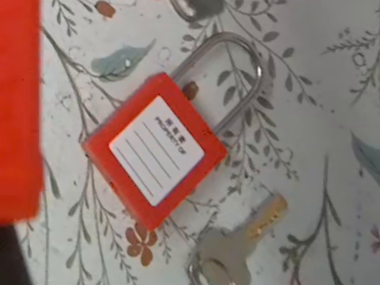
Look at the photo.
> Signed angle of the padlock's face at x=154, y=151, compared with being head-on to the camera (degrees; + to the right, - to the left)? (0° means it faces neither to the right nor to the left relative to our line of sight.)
16
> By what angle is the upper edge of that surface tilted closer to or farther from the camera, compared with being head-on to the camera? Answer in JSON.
{"direction": "none", "degrees": 0}
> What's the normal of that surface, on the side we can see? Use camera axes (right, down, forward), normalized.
(0.32, -0.02, -0.95)
